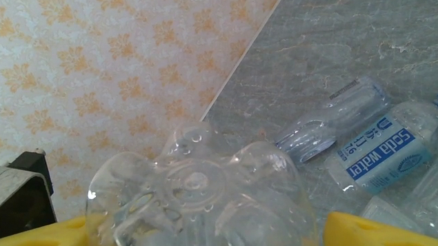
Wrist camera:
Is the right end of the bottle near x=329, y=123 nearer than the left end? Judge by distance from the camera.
yes

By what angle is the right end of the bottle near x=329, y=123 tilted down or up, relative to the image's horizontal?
up by 36°

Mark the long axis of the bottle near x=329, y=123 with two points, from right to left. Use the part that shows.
x=380, y=85 and x=284, y=156

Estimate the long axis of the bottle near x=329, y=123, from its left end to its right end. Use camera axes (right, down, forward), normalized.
[0.66, -0.61, -0.44]

